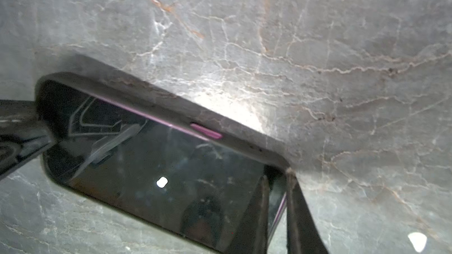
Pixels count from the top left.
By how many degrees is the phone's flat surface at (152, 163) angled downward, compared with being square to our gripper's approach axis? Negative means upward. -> -13
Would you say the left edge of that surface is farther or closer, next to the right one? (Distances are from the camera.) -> Farther
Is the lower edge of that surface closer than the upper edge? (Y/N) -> N
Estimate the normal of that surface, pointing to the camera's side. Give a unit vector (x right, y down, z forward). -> (-0.36, 0.45, -0.82)
